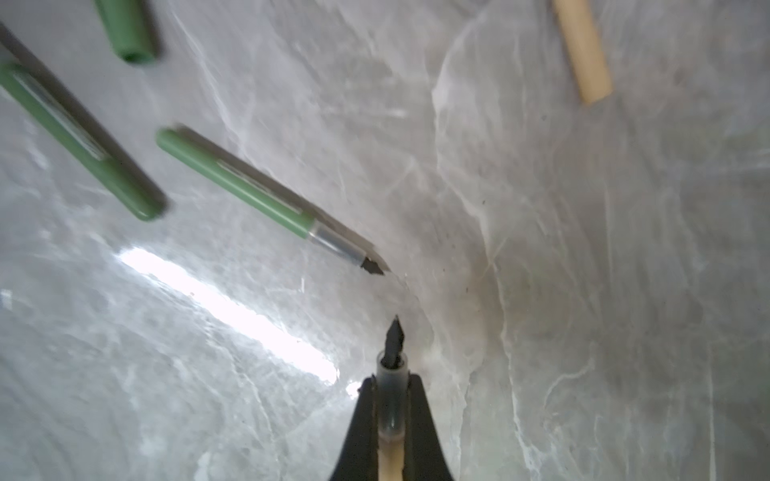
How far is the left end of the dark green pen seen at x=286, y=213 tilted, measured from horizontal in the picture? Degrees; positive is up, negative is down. 31
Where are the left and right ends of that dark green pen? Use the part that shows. x=156, y=134 and x=383, y=272
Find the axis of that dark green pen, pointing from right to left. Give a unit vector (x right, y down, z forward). (-0.85, -0.50, -0.14)
